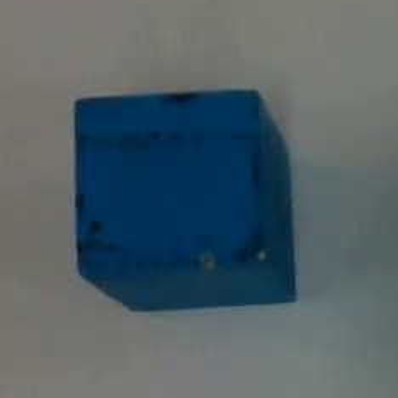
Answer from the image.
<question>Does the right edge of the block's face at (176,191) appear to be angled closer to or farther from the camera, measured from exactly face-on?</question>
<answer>Closer to the camera.</answer>
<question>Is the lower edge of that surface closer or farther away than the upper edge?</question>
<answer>Closer.</answer>
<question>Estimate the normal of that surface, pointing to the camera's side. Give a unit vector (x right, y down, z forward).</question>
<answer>[-0.25, -0.31, -0.92]</answer>
